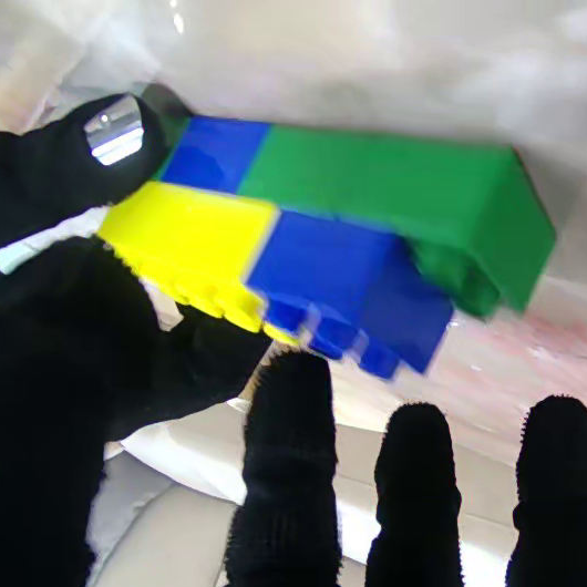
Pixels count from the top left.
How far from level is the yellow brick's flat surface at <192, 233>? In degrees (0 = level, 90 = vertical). 89°.
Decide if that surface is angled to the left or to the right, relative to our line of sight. Left.
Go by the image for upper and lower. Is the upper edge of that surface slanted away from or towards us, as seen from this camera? Away.
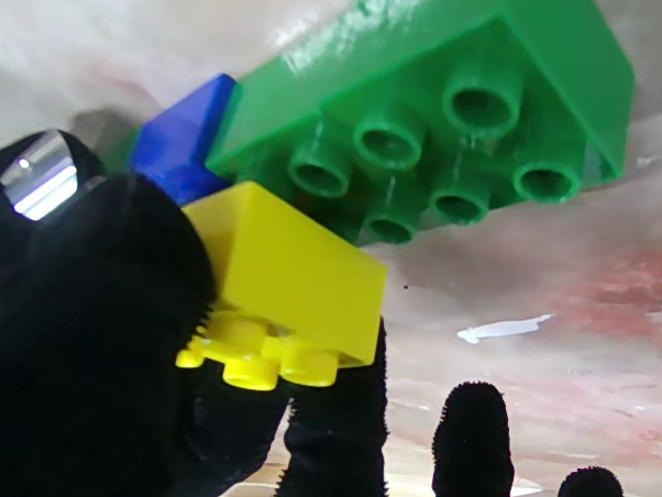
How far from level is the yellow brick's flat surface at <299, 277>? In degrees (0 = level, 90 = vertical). 89°.
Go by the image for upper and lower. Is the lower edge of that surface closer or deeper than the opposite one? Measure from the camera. Closer.
